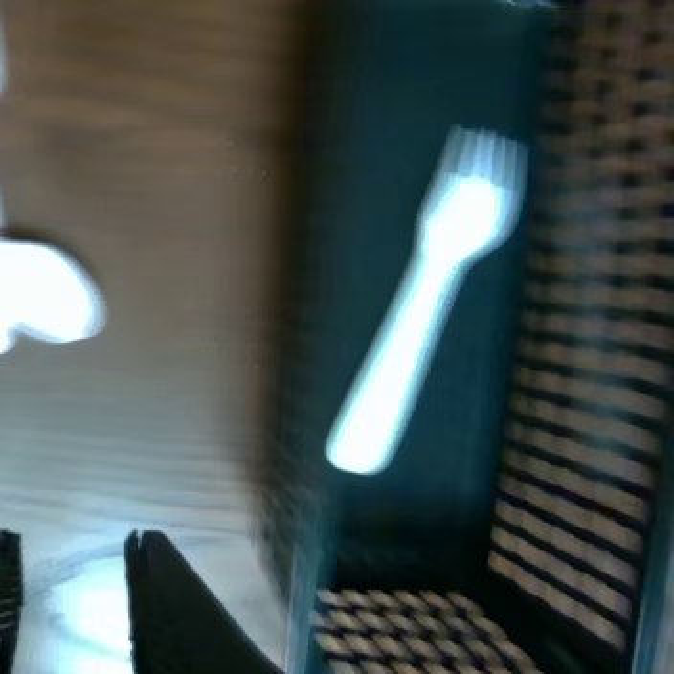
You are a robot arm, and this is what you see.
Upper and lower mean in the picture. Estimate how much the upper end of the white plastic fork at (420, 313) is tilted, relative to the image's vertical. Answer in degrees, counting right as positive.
25
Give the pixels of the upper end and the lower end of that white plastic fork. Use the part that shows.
(504, 135) and (345, 470)
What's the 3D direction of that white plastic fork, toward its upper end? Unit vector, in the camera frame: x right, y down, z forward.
[0.39, -0.92, 0.01]
